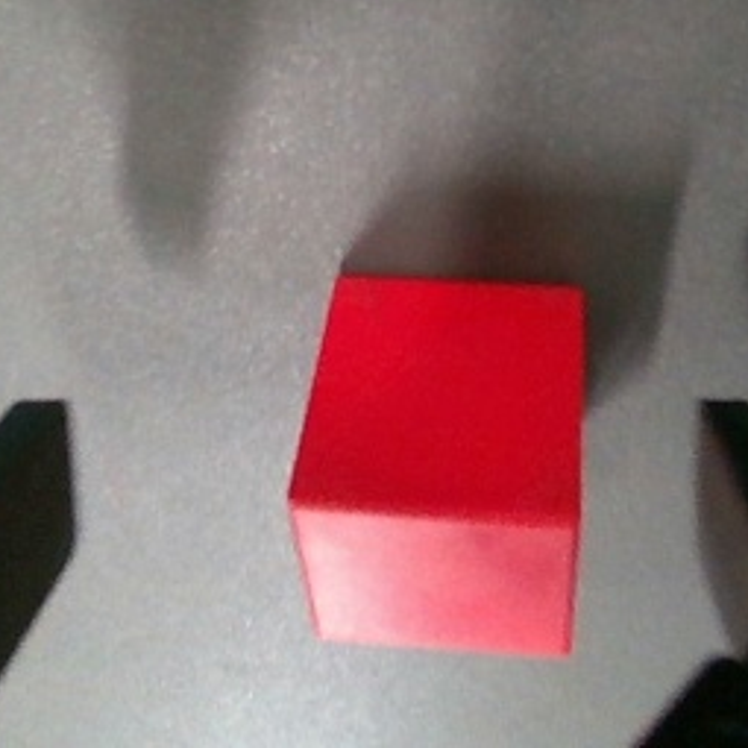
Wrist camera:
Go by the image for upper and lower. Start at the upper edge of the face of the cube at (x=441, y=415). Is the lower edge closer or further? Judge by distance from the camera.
Closer.
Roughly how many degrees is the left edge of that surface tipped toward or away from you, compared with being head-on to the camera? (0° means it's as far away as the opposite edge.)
Away by 1°.
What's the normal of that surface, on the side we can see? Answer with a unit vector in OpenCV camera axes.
(-0.05, -0.61, -0.79)
